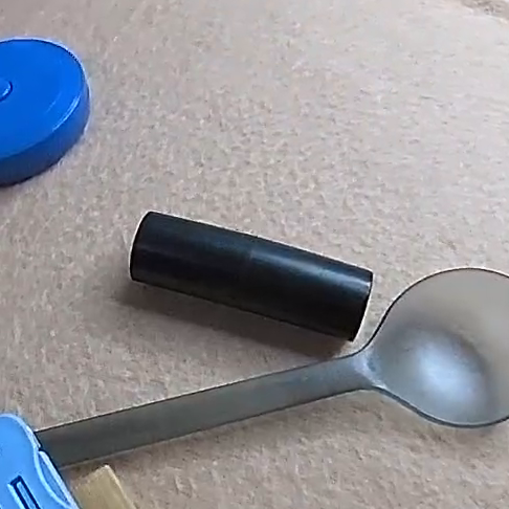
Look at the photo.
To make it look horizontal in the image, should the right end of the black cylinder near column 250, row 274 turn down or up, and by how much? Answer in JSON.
{"turn": "up", "degrees": 16}

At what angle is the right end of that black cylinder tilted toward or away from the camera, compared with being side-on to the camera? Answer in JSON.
{"direction": "toward", "degrees": 6}

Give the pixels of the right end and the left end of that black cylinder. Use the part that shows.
column 365, row 310 and column 133, row 242

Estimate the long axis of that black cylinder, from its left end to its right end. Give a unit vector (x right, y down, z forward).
(0.96, 0.28, -0.10)

